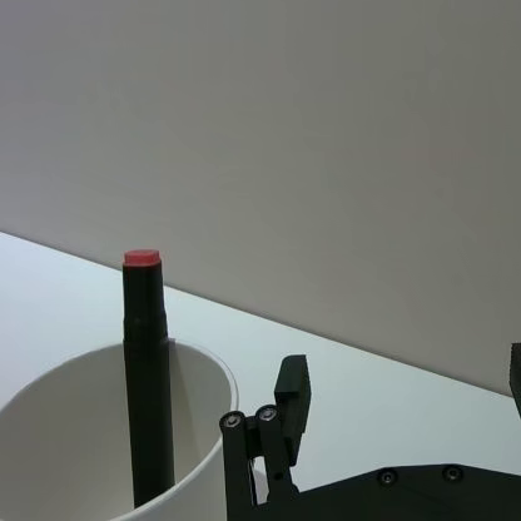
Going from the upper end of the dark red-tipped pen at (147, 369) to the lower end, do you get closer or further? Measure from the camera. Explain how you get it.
Ends: lower (153, 501); upper (141, 249)
Axis, upper to lower (right, down, forward): x=0.02, y=0.98, z=0.20
Result: further
